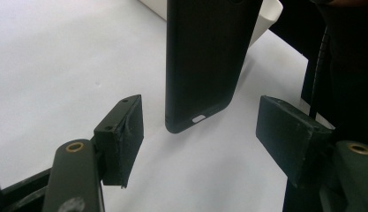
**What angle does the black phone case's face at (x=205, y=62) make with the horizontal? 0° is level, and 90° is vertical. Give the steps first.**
Normal (right, down, forward): x=0.58, y=0.51, z=-0.63
Up: x=0.39, y=-0.50, z=-0.77
Result: 63°

